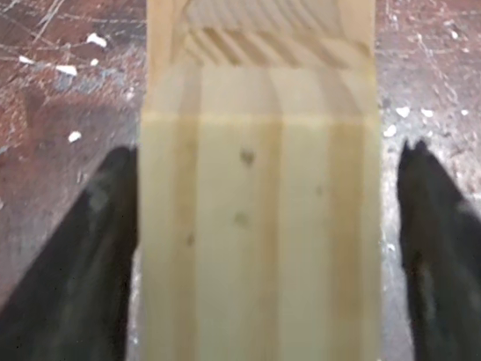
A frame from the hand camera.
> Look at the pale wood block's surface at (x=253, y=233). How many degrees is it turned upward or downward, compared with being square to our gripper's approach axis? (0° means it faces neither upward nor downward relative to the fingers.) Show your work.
Normal (right, down, forward): (-0.02, 0.48, -0.88)
Fingers: (0.01, -0.82, 0.57)
Result: 26 degrees upward.
